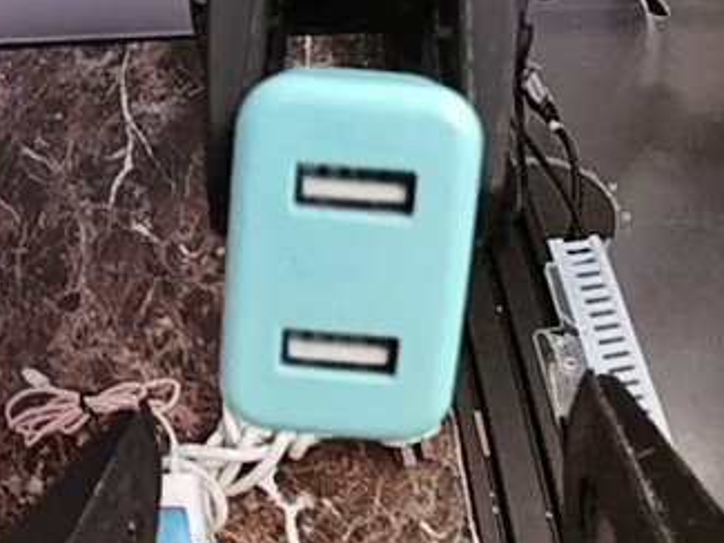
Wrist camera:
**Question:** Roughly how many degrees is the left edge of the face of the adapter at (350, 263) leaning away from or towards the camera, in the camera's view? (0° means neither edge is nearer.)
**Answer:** 1° away.

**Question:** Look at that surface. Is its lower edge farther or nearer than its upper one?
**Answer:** Farther.

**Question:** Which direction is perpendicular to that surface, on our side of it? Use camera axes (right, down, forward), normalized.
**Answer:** x=-0.01, y=0.25, z=-0.97

